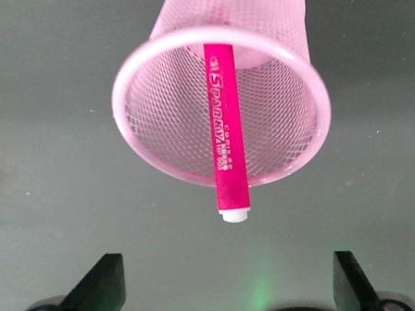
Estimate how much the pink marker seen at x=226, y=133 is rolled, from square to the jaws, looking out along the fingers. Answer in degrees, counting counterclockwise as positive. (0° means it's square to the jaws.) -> 5
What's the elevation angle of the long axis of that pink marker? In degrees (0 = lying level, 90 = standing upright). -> 48°.
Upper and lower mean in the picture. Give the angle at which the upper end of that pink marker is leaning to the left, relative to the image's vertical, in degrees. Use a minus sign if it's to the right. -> 5
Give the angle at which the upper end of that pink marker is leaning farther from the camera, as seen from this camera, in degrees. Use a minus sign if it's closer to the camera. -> 4
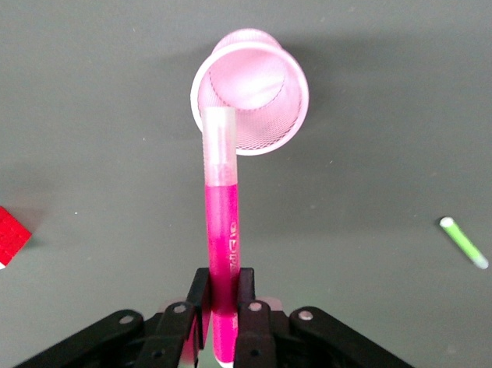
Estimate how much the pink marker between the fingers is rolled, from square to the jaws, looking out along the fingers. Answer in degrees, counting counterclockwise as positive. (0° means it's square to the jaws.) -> 0
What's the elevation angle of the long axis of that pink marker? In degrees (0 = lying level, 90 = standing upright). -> 23°.
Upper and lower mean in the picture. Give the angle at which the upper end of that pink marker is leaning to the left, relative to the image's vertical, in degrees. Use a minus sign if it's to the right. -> 2
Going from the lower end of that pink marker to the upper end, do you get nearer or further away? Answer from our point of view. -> Nearer.
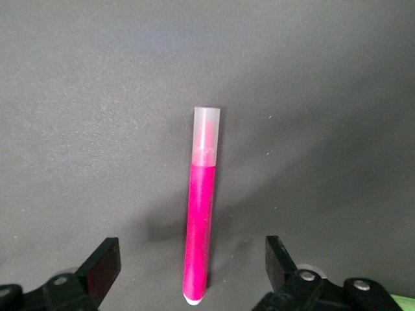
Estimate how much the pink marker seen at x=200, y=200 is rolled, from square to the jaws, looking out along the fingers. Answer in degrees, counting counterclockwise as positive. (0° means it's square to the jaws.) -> -5
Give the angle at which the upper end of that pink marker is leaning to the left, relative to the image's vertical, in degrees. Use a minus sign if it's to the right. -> -4
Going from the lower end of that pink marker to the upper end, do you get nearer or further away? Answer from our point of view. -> Nearer.
